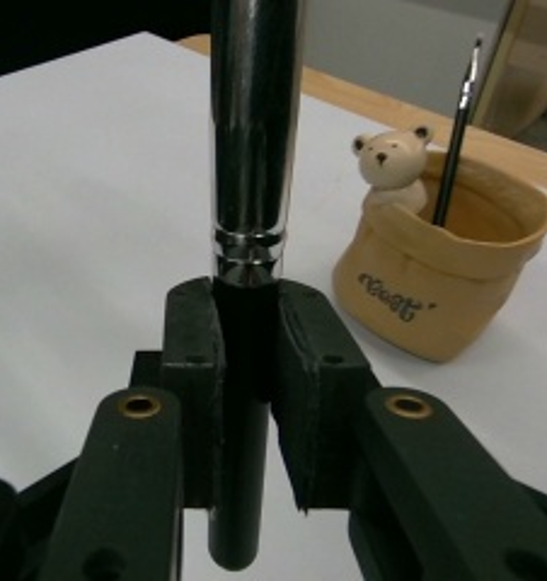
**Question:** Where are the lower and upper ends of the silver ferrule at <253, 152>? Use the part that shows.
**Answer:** <244, 286> and <264, 0>

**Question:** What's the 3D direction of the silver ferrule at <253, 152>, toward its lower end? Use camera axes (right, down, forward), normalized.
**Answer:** [-0.09, 0.89, 0.45]

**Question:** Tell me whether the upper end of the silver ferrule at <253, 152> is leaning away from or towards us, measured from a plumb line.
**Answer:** away

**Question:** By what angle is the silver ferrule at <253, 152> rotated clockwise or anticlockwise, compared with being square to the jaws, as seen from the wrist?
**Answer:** 1 degree clockwise

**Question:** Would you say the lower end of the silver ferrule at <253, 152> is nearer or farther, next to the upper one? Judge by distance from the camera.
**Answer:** farther

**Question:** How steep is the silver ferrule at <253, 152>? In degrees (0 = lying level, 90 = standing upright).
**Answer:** 73 degrees

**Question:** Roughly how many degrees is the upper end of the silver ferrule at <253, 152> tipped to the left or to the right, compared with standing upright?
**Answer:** 0 degrees

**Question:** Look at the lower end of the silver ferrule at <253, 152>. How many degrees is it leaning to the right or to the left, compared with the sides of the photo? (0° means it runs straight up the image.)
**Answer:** 4 degrees left

